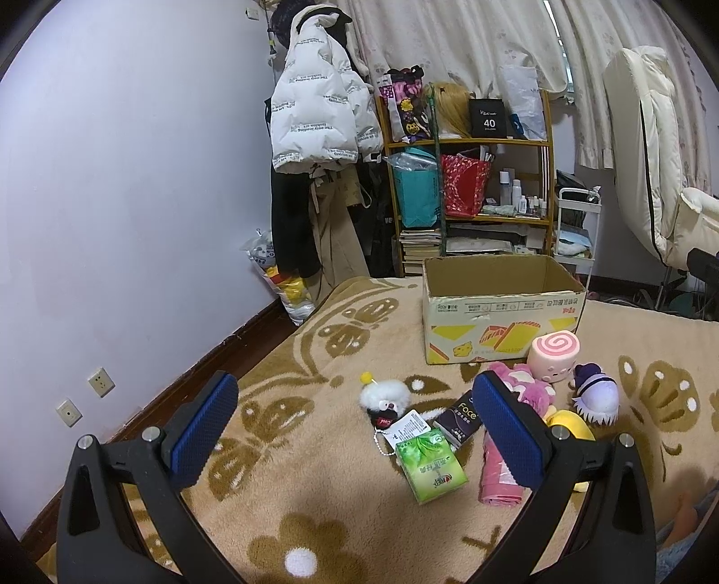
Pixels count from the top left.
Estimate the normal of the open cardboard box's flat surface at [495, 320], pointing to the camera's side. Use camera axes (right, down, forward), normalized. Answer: (-0.13, 0.49, -0.86)
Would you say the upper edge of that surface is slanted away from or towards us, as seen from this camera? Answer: Towards.
